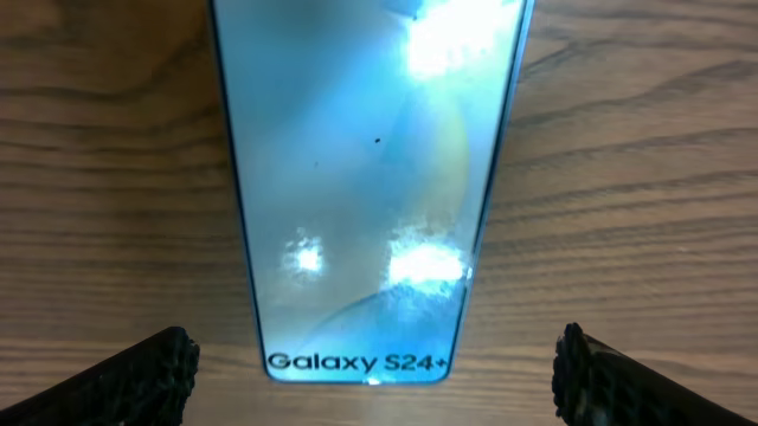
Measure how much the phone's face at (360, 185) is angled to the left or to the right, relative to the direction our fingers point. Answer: 2° right
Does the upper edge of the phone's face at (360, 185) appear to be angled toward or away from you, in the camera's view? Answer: toward
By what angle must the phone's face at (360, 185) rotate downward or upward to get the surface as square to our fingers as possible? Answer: turn it 4° up
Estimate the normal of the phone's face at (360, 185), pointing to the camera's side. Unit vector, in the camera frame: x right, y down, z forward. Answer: x=0.02, y=0.51, z=-0.86
